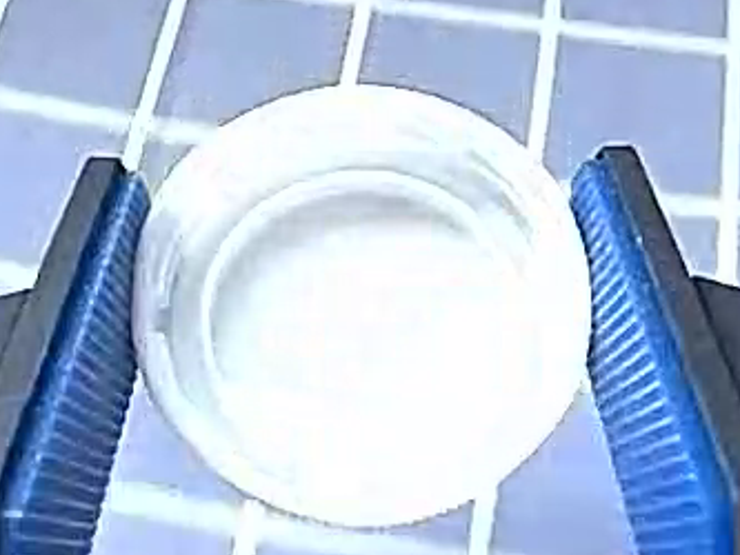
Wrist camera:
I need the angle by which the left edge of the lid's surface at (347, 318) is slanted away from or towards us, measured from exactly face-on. Away by 3°.
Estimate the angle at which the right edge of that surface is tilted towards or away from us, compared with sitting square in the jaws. Towards by 3°.
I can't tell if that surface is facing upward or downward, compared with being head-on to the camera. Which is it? Up.
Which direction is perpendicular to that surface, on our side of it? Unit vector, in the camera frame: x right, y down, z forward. x=-0.03, y=-0.25, z=-0.97
